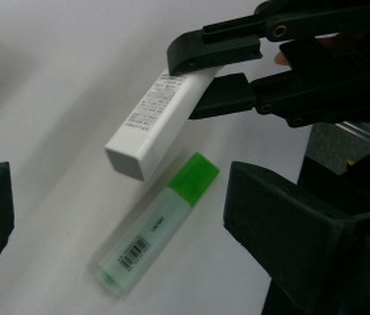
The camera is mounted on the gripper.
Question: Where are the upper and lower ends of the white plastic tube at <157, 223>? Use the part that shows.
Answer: <207, 159> and <106, 287>

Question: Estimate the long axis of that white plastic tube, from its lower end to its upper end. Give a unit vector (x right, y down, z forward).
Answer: x=0.53, y=-0.67, z=0.53

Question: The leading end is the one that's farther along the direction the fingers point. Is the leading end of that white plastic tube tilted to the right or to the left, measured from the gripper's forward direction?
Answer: Right

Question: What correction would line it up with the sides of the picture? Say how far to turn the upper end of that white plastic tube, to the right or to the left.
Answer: Turn it left by 38 degrees

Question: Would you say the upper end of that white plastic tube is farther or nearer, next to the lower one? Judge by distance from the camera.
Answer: Farther

